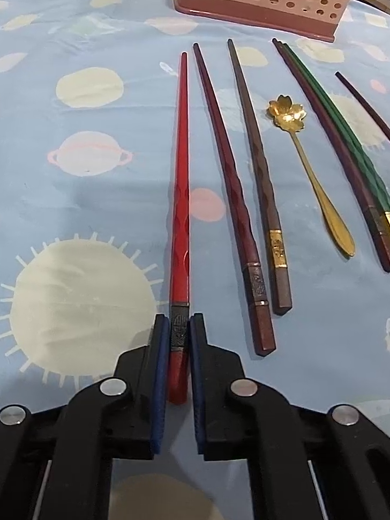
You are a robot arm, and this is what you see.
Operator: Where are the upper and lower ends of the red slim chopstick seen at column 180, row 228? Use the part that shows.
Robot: column 184, row 52 and column 177, row 404
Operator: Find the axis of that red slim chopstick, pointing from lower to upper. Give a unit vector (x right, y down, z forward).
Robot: x=0.00, y=-0.89, z=0.45
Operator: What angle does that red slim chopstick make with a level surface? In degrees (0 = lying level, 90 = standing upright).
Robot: 1°
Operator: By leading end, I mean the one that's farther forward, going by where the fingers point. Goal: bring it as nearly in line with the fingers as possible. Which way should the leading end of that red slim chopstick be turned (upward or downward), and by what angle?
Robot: turn it 44° down
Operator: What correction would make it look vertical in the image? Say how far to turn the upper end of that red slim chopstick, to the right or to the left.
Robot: turn it 1° left
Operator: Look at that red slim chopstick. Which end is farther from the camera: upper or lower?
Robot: upper
